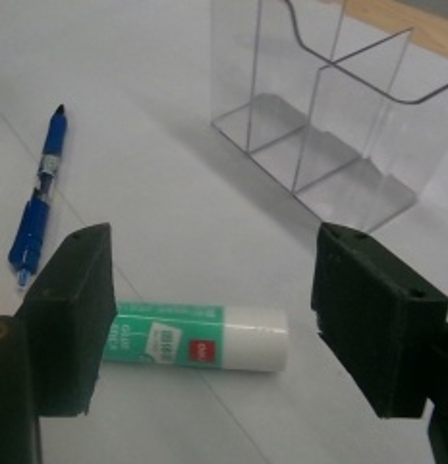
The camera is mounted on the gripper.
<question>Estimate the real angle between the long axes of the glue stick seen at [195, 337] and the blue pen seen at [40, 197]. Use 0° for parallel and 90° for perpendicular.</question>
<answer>84 deg.</answer>
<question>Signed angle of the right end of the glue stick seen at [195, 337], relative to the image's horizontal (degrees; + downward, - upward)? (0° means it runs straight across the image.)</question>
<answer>4</answer>
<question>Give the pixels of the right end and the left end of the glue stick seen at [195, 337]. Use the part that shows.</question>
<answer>[287, 343] and [105, 330]</answer>
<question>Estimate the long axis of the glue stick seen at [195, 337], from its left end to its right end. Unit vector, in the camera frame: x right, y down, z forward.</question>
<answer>(1.00, 0.05, 0.02)</answer>
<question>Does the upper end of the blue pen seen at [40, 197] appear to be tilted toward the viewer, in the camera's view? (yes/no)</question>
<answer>No.</answer>
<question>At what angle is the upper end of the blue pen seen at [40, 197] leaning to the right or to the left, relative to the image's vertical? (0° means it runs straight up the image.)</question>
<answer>14 deg to the right.</answer>
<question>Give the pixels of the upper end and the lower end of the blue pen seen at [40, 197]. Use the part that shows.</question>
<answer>[63, 105] and [17, 288]</answer>
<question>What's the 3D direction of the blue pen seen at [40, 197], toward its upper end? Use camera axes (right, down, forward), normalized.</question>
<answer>(-0.08, -0.79, 0.61)</answer>
